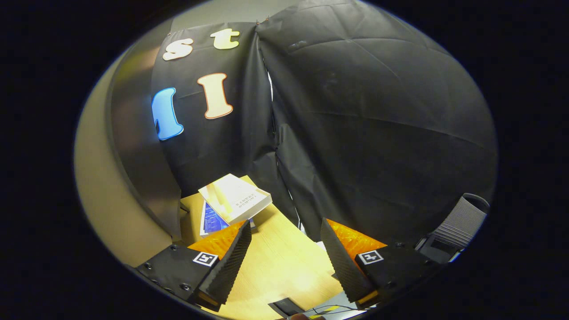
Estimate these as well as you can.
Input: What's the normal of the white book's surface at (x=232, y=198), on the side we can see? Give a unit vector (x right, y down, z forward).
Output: (-0.10, -0.86, -0.51)
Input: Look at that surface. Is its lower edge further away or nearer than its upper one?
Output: nearer
